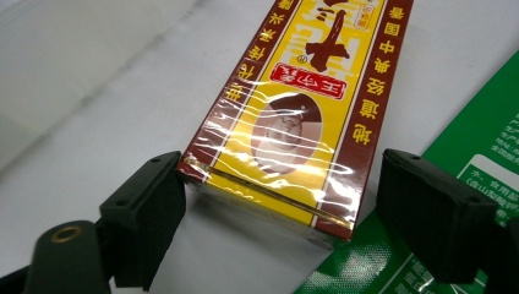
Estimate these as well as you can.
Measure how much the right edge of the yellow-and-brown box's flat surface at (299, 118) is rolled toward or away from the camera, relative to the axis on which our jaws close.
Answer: 3 degrees toward
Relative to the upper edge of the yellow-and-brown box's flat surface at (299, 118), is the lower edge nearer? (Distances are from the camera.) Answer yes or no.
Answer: yes
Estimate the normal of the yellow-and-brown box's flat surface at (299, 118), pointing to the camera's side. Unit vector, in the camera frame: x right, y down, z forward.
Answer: [-0.04, -0.42, -0.91]
